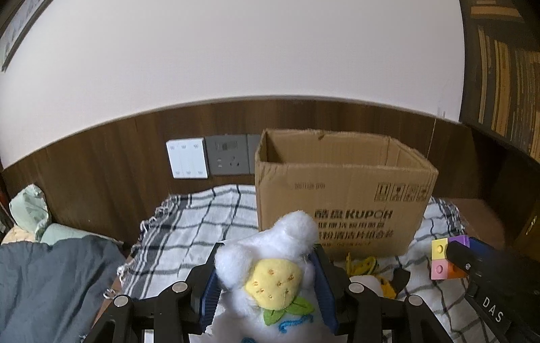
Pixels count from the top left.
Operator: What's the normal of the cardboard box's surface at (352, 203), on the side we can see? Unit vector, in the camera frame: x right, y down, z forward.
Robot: x=-0.07, y=0.44, z=-0.90
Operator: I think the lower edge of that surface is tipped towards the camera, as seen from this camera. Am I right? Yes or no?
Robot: no
